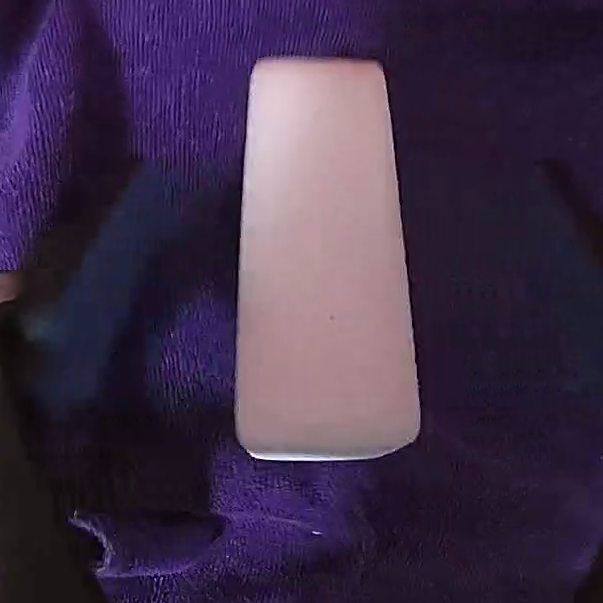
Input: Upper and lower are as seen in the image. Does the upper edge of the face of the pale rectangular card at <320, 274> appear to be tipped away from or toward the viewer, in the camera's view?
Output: away from the viewer
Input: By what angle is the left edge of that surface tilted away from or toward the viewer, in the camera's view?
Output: toward the viewer by 5 degrees
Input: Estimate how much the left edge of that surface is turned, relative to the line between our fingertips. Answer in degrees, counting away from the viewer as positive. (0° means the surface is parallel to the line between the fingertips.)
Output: -6
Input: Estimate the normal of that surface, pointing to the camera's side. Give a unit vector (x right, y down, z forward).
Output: x=0.06, y=-0.25, z=-0.97
